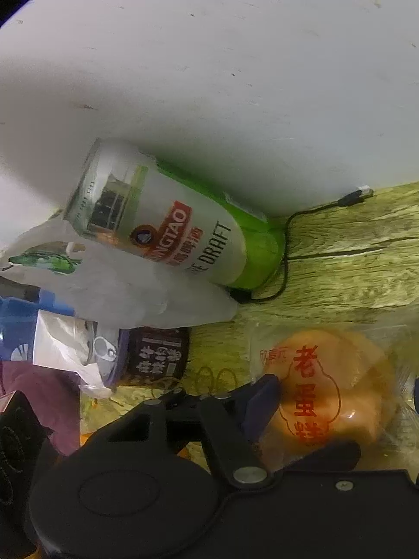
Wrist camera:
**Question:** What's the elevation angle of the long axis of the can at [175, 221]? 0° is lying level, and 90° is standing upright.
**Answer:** 87 deg

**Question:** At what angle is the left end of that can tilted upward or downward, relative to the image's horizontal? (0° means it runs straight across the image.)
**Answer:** up by 25 deg

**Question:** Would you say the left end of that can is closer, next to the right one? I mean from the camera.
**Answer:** yes

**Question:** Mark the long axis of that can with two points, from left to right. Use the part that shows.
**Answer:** [77, 177] and [277, 268]

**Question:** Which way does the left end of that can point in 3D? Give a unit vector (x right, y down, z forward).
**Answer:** x=-0.82, y=-0.29, z=-0.49

